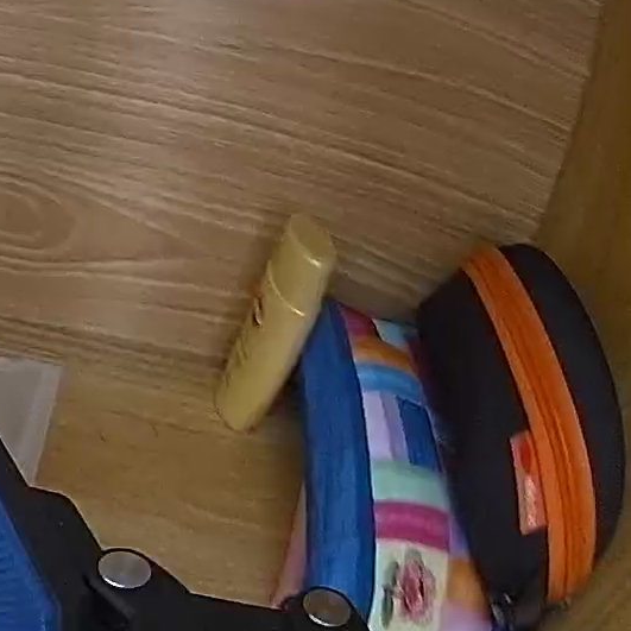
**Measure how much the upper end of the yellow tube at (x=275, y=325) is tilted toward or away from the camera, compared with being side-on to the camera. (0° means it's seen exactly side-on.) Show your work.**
Ends: upper (x=315, y=219); lower (x=228, y=427)
Axis, lower to upper (right, down, forward): (0.37, -0.79, -0.49)
Result: toward the camera by 32 degrees

